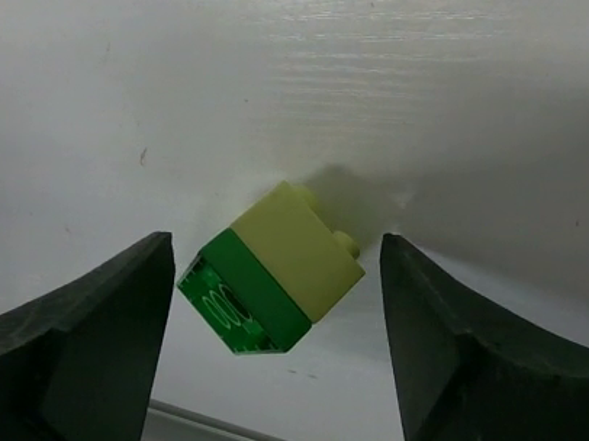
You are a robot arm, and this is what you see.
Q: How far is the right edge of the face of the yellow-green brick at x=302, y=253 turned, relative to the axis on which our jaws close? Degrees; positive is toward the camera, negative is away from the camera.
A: -7
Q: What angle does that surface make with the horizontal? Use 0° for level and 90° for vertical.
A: 51 degrees
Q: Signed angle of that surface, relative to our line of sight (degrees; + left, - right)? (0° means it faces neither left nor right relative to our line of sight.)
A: -8
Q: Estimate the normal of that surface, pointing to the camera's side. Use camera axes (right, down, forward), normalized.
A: (0.12, -0.20, -0.97)
